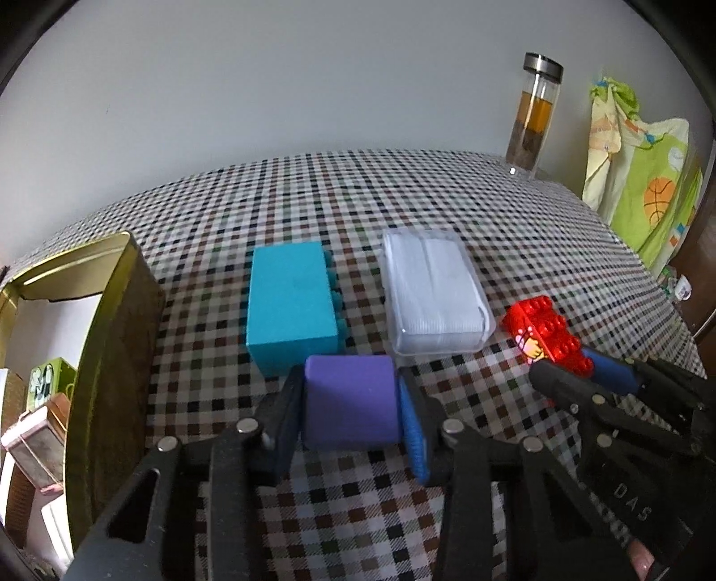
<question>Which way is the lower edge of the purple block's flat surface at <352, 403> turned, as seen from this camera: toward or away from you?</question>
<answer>toward</answer>
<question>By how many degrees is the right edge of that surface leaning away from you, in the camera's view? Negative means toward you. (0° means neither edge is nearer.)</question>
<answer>1</answer>
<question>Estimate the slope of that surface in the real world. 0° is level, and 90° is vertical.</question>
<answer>4 degrees</answer>
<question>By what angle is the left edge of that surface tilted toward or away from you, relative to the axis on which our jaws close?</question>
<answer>0 degrees</answer>
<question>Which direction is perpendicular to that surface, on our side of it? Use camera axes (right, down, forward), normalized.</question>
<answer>(0.03, -0.62, -0.78)</answer>
